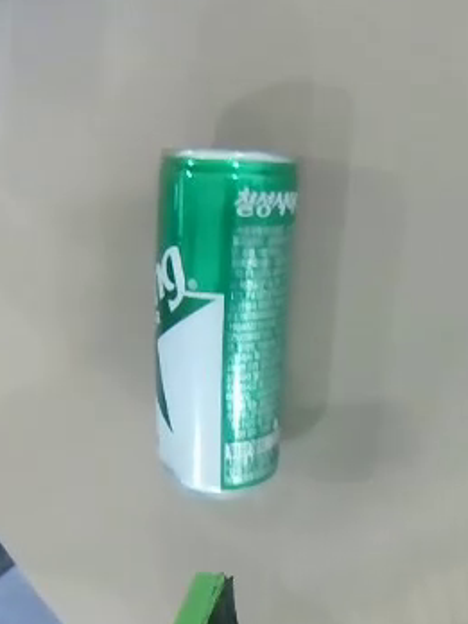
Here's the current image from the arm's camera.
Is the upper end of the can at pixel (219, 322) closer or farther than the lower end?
closer
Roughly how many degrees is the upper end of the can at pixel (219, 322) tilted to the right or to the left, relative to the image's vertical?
1° right
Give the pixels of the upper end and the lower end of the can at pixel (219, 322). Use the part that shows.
(226, 151) and (218, 494)
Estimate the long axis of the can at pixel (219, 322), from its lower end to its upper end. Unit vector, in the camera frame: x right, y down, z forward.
(0.03, -0.96, -0.26)
